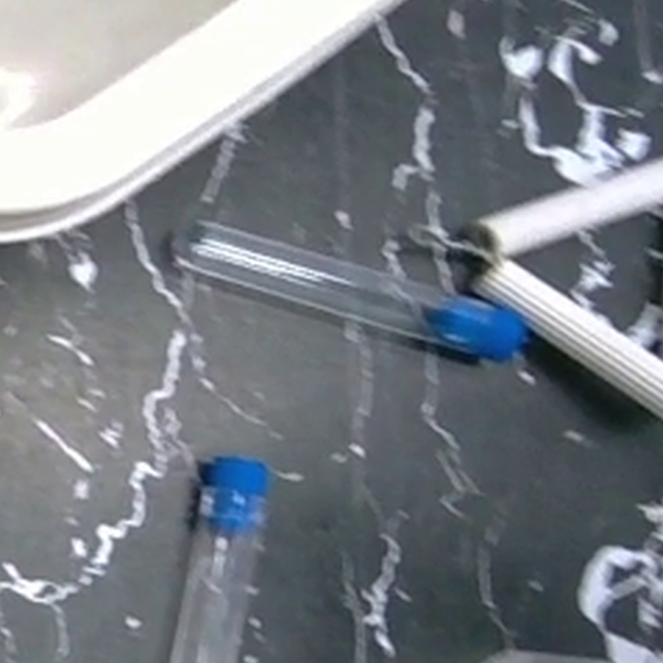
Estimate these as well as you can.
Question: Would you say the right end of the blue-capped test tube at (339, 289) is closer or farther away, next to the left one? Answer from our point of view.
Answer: farther away

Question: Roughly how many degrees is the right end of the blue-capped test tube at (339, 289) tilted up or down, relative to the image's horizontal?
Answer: down by 17 degrees

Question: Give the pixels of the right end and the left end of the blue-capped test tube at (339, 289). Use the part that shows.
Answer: (523, 345) and (175, 239)

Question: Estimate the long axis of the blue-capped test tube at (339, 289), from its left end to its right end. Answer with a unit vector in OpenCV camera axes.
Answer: (0.87, 0.31, 0.38)

